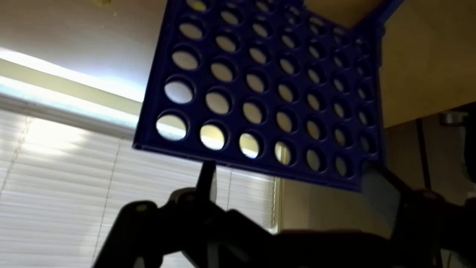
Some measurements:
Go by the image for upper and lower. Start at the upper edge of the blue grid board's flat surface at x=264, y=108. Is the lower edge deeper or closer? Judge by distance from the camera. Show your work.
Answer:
Normal (right, down, forward): [0.40, -0.29, -0.87]
Result: closer
